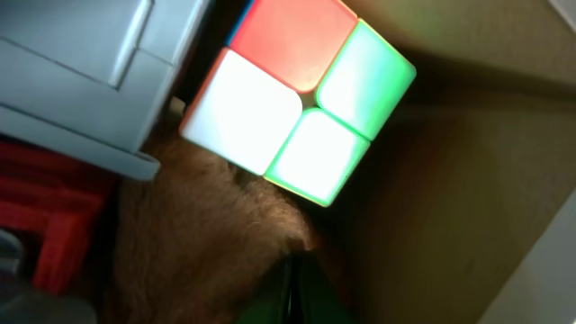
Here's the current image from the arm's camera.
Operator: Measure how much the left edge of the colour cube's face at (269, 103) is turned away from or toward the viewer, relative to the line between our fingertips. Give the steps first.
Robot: Normal (right, down, forward): x=0.22, y=0.30, z=-0.93
Line between the fingertips: x=1.00, y=0.01, z=-0.01
Result: toward by 13 deg
